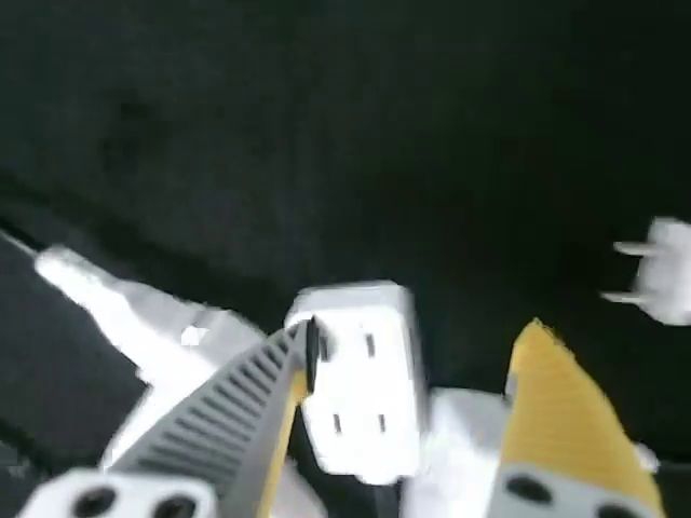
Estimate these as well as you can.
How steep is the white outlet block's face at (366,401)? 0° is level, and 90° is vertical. 5°
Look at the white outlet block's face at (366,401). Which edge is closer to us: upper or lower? The upper edge
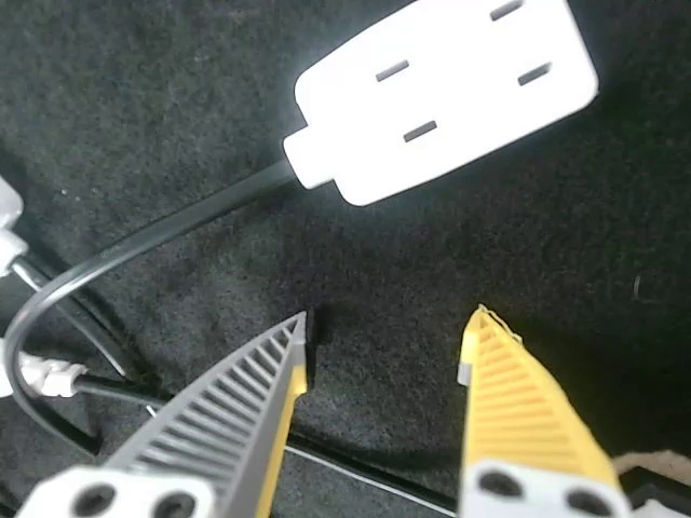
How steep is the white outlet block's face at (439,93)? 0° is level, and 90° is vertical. 2°
